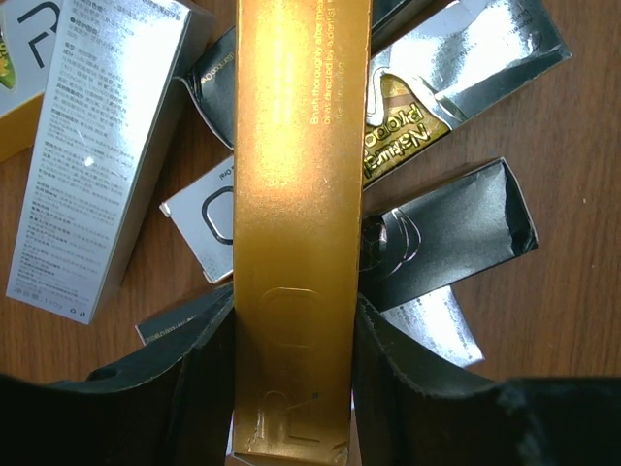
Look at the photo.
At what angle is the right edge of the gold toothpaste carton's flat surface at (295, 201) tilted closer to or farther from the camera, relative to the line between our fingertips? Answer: 6 deg closer
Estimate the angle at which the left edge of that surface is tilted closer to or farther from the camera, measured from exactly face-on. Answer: 9 deg farther
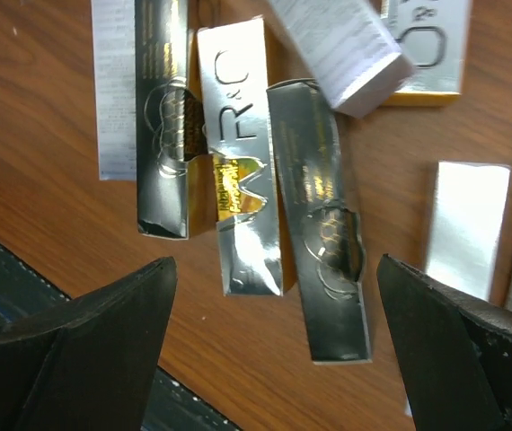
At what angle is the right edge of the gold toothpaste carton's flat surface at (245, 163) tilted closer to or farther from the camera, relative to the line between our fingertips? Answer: 14 deg closer
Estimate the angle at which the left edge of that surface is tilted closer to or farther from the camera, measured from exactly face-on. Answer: 20 deg farther
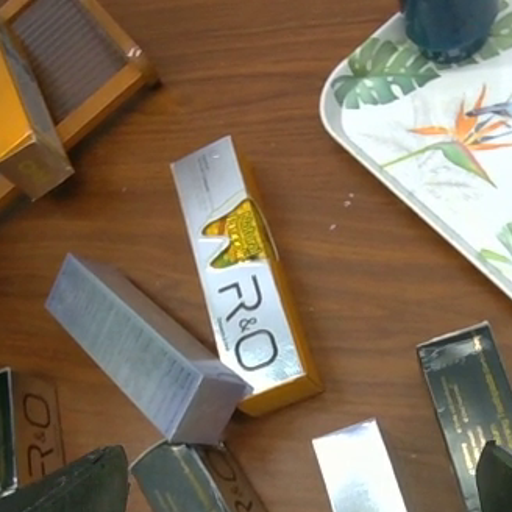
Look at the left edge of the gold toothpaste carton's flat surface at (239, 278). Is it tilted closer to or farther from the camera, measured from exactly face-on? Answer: farther
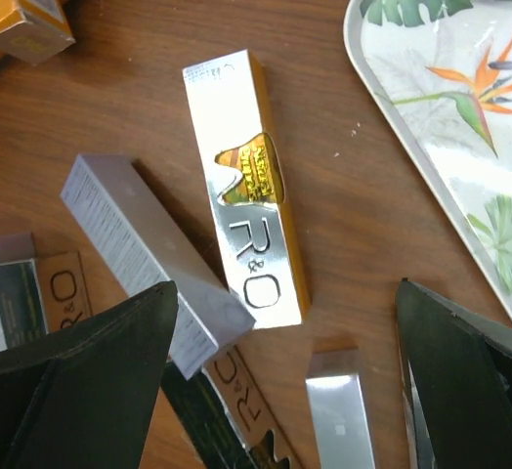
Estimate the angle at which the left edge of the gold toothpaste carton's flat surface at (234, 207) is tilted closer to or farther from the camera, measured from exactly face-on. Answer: 18 deg farther
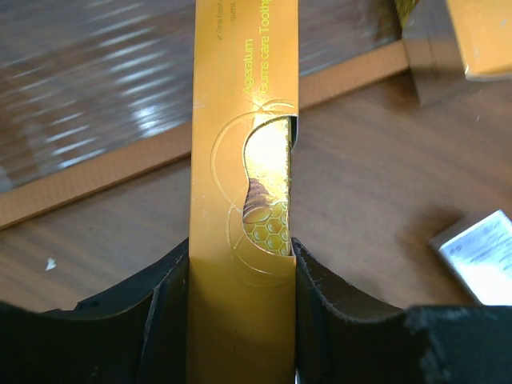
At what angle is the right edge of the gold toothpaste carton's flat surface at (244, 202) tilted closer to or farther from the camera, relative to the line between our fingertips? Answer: 6 deg closer
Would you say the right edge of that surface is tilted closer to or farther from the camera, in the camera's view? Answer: closer
